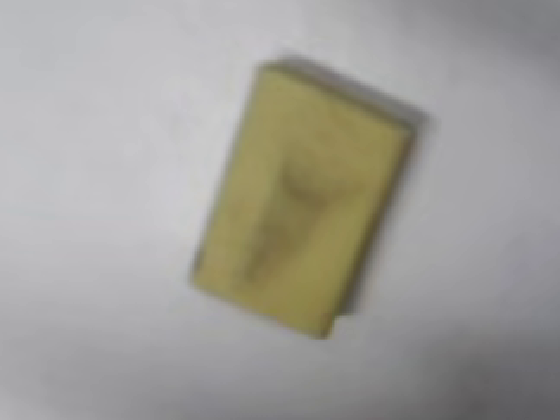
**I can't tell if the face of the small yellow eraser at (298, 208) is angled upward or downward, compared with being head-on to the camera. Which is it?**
Downward

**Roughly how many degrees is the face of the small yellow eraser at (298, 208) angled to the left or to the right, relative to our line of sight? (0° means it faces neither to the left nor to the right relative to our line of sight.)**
To the left by 11 degrees

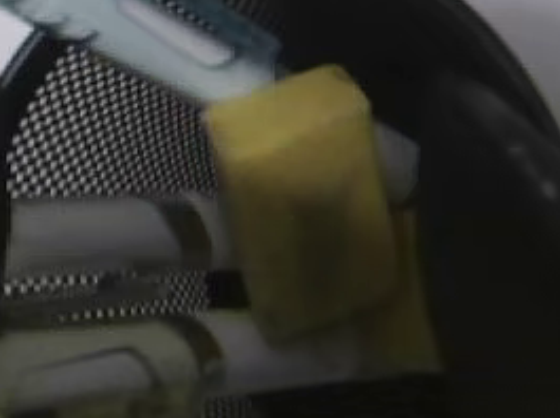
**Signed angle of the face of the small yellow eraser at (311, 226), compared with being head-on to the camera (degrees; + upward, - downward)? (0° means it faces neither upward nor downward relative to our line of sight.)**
1

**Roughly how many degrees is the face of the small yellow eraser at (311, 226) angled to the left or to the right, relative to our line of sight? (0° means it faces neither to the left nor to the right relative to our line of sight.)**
To the left by 8 degrees

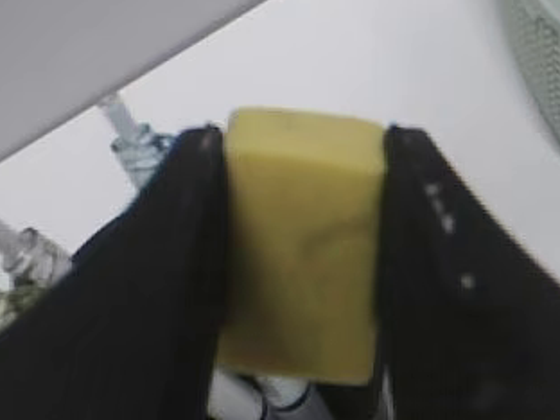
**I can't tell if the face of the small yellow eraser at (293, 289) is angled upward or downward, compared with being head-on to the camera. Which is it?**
Downward

